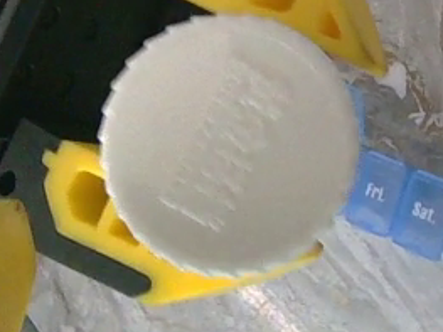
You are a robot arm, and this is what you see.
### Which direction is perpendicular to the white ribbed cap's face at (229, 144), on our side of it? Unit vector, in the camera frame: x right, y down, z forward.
(-0.14, 0.09, -0.99)

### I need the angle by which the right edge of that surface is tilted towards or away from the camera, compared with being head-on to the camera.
towards by 7°

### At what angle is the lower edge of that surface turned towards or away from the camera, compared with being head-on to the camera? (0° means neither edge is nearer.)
away by 3°

